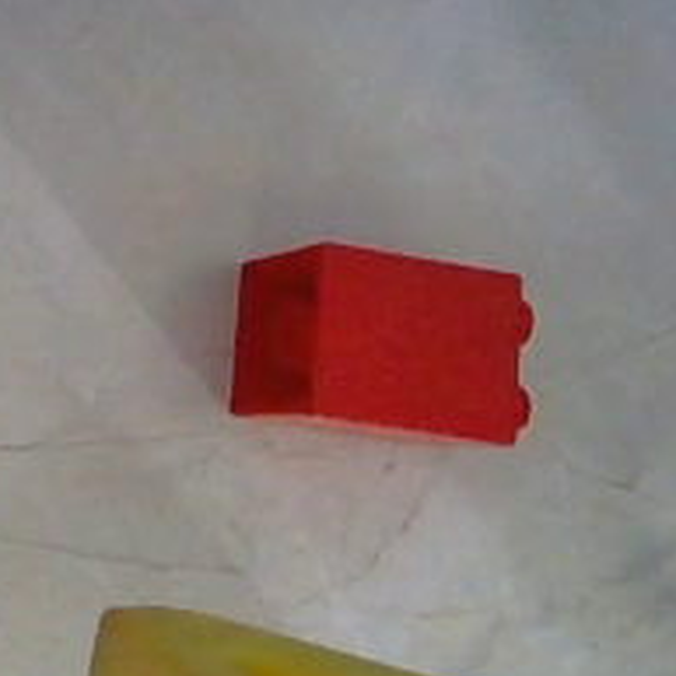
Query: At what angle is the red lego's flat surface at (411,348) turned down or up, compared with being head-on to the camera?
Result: 4 deg up
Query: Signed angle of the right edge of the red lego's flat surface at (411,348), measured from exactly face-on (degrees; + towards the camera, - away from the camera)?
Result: -31
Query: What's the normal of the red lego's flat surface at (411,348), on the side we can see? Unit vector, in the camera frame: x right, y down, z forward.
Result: x=0.48, y=-0.06, z=-0.88
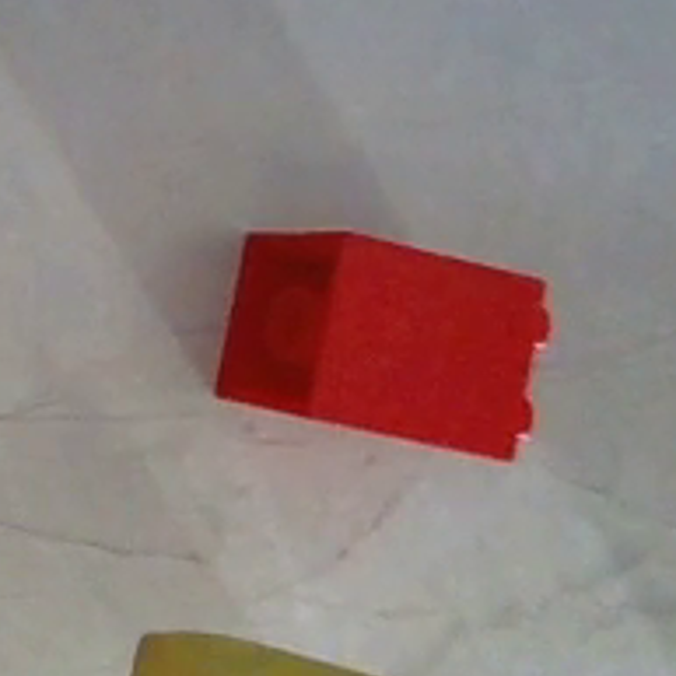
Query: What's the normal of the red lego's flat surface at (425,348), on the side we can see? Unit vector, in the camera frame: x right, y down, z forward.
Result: x=0.52, y=0.06, z=-0.85
